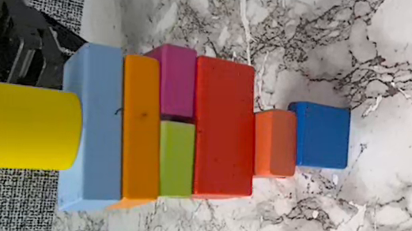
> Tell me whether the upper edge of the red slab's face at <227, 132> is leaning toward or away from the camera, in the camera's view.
Away from the camera
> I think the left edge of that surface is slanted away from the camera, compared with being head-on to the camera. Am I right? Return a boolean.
False
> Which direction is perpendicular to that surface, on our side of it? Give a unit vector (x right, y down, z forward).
x=0.45, y=-0.15, z=-0.88
